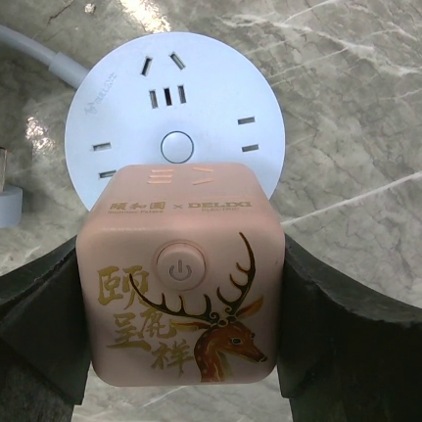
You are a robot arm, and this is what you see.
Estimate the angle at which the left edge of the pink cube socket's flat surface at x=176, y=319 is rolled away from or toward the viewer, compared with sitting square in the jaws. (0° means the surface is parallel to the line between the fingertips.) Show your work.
Normal (right, down, forward): x=0.05, y=0.30, z=-0.95
Line between the fingertips: x=1.00, y=0.00, z=0.02
Result: Toward by 2°

